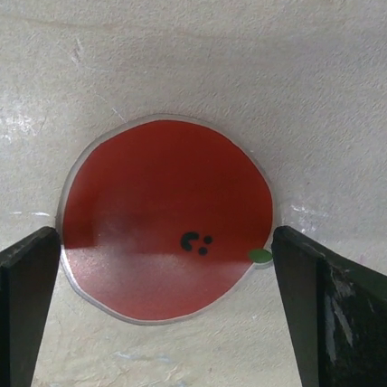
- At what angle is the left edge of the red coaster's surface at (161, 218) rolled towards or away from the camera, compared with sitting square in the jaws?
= 0°.
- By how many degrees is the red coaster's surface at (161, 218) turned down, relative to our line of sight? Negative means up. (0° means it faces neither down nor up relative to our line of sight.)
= 23
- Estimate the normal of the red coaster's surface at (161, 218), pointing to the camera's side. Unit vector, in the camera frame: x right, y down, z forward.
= (0.05, 0.33, -0.94)
